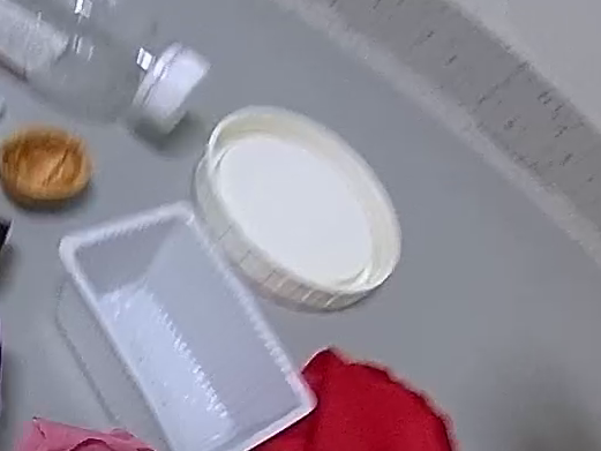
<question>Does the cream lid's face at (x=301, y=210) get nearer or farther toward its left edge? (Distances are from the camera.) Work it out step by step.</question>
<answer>Normal (right, down, forward): (0.52, -0.53, -0.67)
Result: Nearer.</answer>
